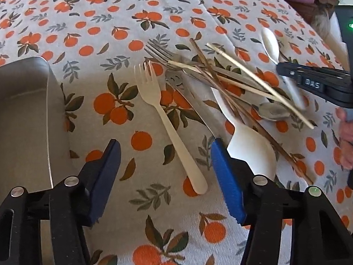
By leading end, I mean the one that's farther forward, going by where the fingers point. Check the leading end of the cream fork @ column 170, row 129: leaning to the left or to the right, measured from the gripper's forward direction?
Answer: left
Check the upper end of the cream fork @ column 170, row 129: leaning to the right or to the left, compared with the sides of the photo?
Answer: left
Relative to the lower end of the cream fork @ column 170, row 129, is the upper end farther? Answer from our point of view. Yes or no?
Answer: yes
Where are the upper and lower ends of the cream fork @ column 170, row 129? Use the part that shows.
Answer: column 136, row 65 and column 204, row 193
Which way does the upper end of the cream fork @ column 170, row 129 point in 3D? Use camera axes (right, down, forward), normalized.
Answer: [-0.45, -0.84, 0.31]
